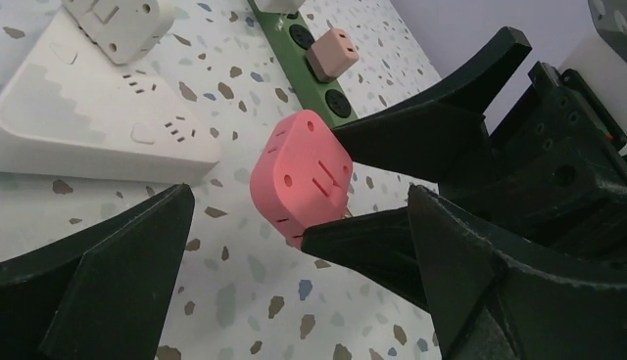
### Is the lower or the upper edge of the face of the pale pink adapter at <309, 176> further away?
Upper.

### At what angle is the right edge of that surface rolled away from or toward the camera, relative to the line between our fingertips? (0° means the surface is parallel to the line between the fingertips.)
Away by 51 deg.

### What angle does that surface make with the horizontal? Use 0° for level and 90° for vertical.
13 deg.

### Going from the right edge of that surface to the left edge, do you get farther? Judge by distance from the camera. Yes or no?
No.

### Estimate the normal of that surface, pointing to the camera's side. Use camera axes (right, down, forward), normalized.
[0.77, -0.24, -0.59]

